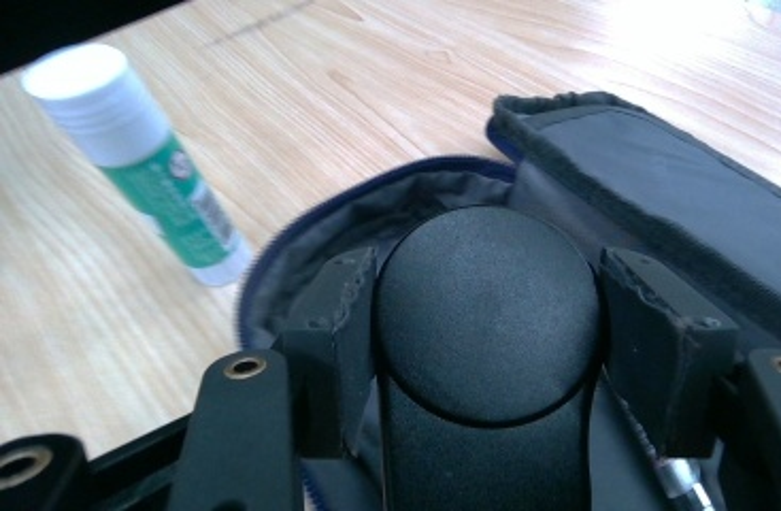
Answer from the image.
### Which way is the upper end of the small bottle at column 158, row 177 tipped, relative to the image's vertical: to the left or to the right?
Left.

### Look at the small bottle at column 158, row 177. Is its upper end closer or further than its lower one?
Closer.

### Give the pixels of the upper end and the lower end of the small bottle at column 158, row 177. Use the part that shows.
column 55, row 52 and column 238, row 277

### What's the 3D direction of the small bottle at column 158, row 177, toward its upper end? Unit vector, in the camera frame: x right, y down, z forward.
x=-0.16, y=-0.57, z=-0.81

